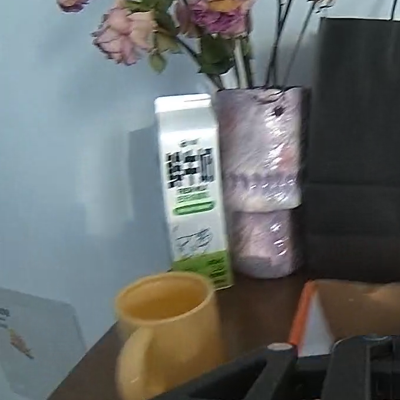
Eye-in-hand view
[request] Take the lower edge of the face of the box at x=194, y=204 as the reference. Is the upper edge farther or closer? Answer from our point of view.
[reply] Closer.
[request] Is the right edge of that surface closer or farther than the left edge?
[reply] Farther.
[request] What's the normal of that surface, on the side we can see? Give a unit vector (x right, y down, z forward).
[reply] x=0.21, y=0.20, z=-0.96
